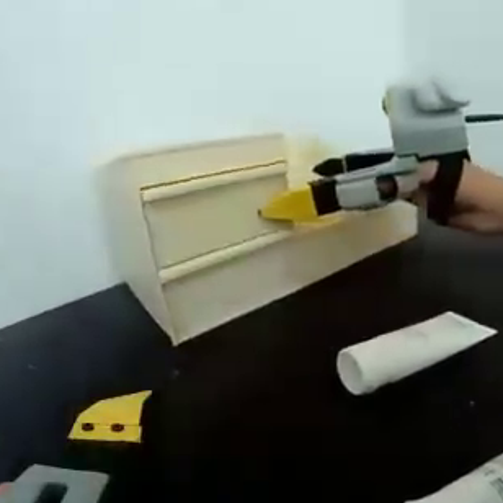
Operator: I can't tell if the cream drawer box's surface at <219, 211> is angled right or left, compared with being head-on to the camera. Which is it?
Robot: right
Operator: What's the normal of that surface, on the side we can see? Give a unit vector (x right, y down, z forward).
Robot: [0.54, 0.18, -0.82]
